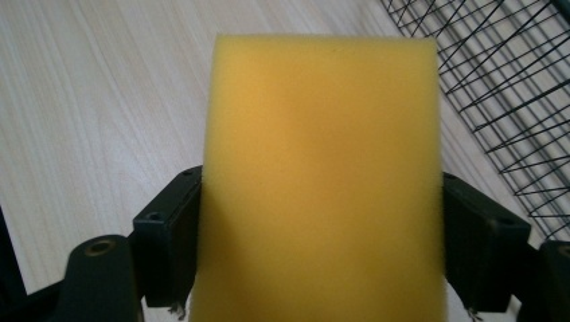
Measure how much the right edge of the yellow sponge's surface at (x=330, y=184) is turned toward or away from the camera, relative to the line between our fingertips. toward by 1 deg
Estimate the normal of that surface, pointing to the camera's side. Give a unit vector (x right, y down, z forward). [0.00, -0.11, -0.99]
